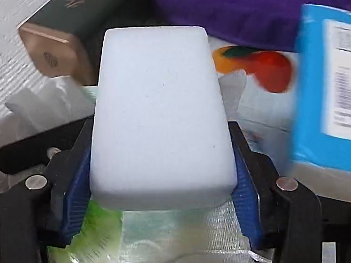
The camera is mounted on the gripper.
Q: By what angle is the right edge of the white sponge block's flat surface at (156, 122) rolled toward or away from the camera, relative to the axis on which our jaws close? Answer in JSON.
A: {"direction": "toward", "degrees": 2}
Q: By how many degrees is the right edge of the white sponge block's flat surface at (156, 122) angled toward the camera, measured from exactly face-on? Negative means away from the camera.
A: 3
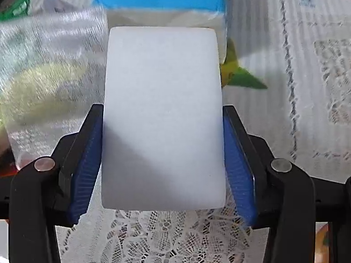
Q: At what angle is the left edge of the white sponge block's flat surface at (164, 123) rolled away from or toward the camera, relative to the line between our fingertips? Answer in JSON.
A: {"direction": "none", "degrees": 0}
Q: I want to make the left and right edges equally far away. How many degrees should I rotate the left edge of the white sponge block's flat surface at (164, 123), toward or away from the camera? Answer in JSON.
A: {"turn": "none", "degrees": 0}
